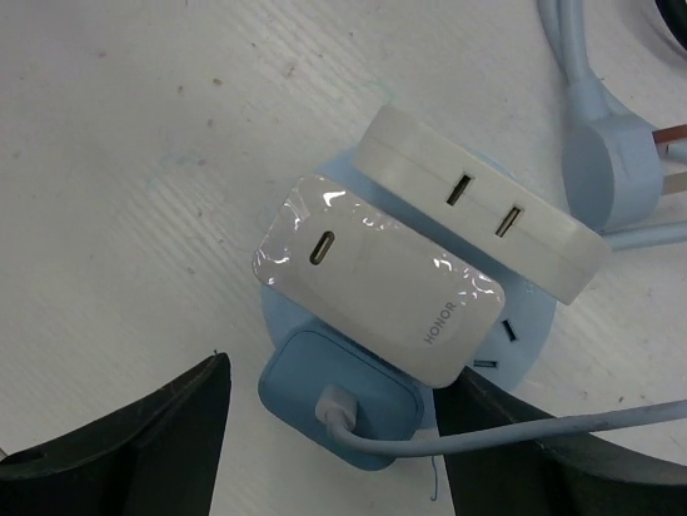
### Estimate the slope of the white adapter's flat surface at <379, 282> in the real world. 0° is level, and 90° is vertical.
2°

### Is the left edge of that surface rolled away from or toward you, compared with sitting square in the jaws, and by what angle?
5° away from me

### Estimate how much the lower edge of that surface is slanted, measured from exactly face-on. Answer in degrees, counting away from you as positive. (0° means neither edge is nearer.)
5

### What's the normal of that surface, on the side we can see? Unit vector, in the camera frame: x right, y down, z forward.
[-0.08, 0.04, -1.00]

